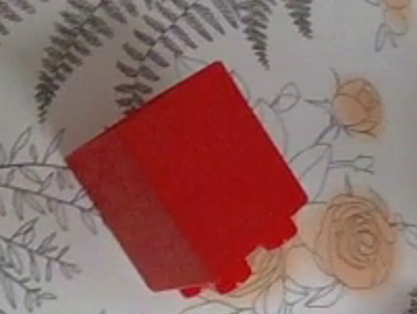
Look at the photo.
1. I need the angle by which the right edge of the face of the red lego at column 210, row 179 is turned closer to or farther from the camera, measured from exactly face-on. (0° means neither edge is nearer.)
Farther from the camera by 29°.
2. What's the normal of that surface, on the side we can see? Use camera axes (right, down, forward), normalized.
[0.47, -0.19, -0.86]
